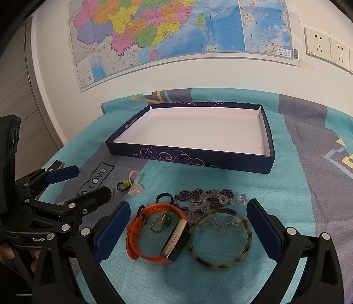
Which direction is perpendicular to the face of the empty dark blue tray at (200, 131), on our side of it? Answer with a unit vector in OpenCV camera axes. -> [-0.20, -0.76, -0.62]
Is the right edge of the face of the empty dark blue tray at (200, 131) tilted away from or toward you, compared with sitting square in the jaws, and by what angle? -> 9 deg toward.
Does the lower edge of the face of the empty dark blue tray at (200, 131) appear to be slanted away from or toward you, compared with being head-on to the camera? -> Toward.
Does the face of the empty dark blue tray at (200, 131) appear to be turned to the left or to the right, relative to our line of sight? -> Left.
